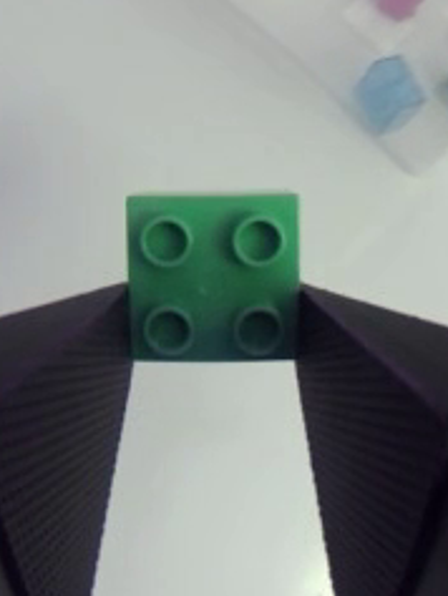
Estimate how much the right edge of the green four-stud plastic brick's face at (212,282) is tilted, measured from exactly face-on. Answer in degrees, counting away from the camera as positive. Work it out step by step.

Normal (right, down, forward): [-0.01, 0.23, -0.97]
Result: -2

